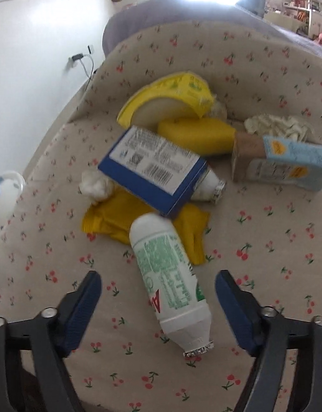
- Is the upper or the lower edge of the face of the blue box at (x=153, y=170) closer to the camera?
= lower
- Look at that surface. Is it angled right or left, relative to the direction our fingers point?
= left
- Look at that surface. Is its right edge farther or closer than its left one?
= closer
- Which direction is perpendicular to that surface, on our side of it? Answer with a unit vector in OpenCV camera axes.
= (-0.30, -0.23, -0.93)
